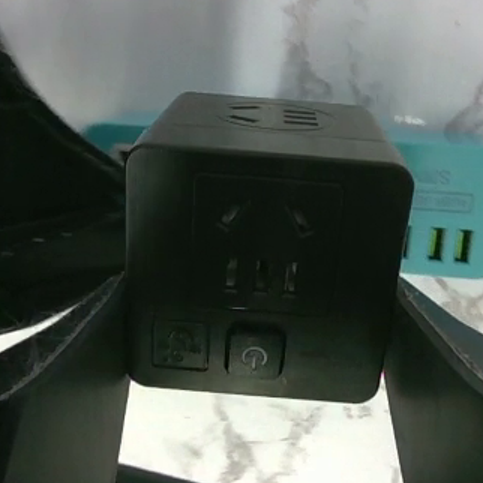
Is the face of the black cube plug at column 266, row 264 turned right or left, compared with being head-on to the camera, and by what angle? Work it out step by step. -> Normal (right, down, forward): x=-0.08, y=0.33, z=-0.94
Result: left by 2°
